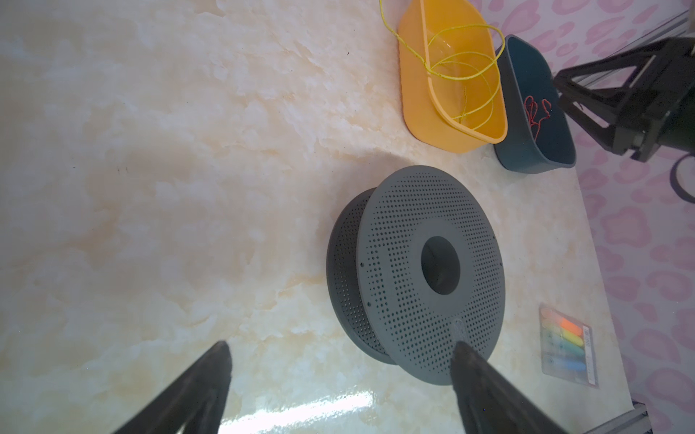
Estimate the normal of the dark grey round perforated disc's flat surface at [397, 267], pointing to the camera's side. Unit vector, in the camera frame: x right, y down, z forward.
[0.48, -0.23, -0.85]
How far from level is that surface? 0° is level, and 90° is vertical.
0°
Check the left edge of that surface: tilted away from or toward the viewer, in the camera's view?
Toward
